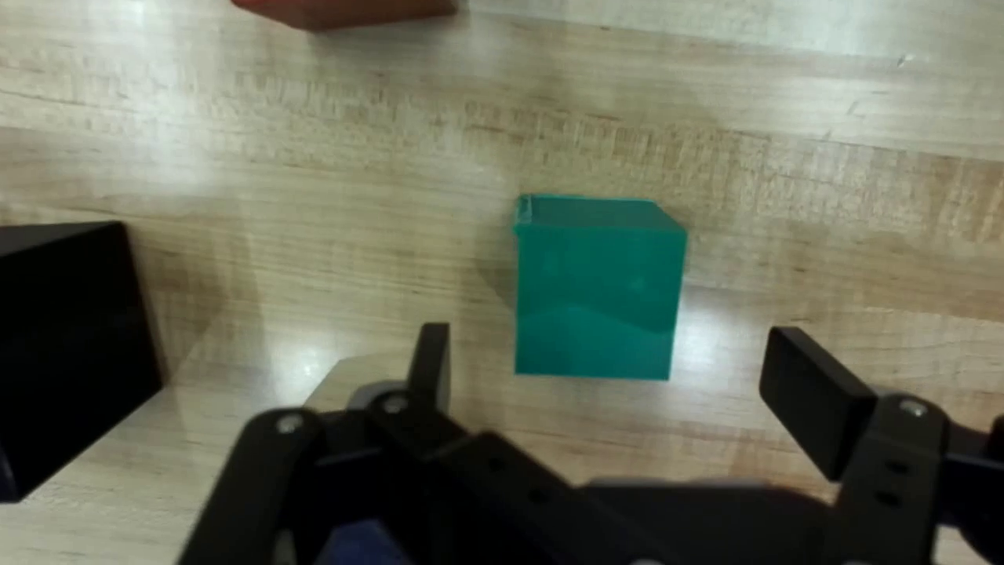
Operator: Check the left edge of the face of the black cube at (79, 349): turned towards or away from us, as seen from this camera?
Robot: Towards.
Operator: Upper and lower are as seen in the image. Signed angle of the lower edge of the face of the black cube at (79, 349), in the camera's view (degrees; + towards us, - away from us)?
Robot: 3
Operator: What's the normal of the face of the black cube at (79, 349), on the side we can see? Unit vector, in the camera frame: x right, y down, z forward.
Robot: (1.00, -0.07, -0.05)
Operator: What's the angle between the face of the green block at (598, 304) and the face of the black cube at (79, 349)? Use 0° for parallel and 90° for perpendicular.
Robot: 90°.
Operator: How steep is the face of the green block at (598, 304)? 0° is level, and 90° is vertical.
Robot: 1°.
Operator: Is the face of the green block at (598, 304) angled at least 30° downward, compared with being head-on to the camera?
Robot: No.
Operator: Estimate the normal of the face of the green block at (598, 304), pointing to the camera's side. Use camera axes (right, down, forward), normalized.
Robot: (-0.04, 0.27, -0.96)
